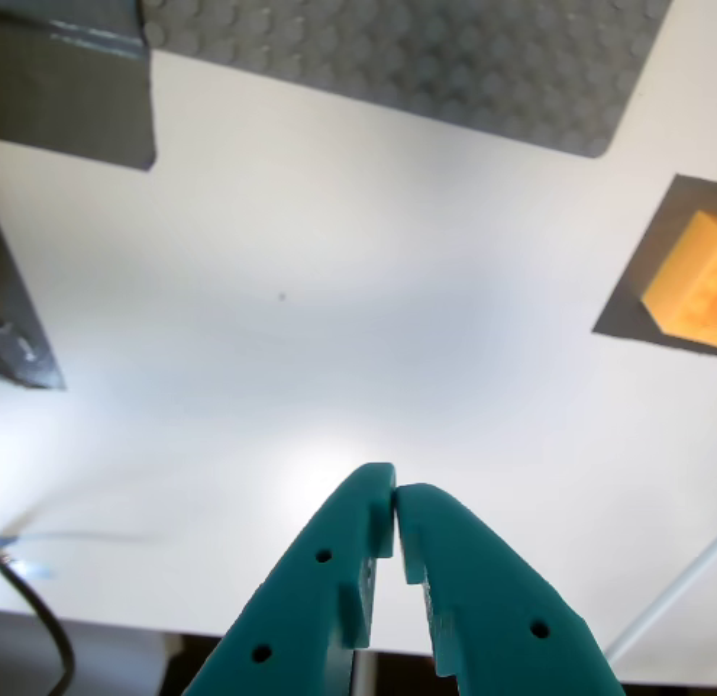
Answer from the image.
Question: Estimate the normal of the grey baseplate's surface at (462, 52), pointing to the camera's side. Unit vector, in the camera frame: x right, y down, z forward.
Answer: x=-0.08, y=0.64, z=-0.76

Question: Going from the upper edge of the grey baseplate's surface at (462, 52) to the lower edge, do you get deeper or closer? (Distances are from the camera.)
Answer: deeper

